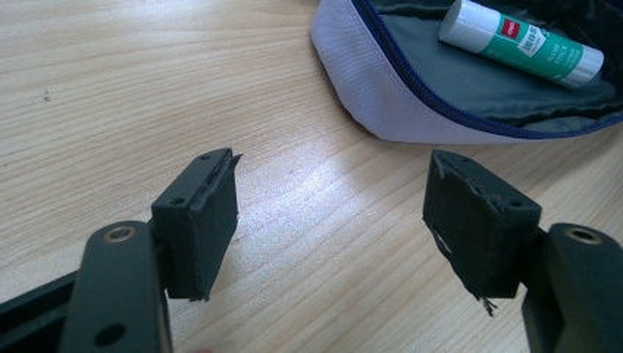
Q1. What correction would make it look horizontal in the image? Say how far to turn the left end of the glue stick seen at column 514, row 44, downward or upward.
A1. Turn it down by 20 degrees.

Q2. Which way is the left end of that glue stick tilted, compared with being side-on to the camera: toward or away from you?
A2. Toward.

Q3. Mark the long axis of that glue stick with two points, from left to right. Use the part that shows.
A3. column 444, row 18 and column 596, row 73

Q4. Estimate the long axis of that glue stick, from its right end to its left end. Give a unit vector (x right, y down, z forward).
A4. [-0.95, -0.29, -0.07]

